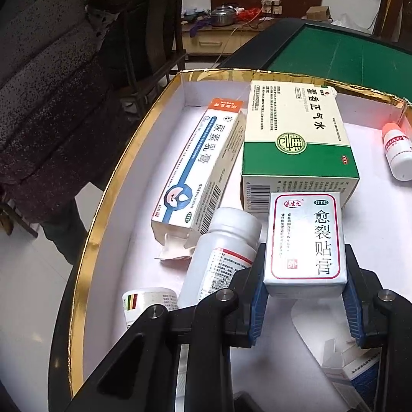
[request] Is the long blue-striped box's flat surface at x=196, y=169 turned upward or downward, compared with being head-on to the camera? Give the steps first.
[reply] Normal (right, down, forward): x=-0.24, y=-0.52, z=-0.82
Result: up
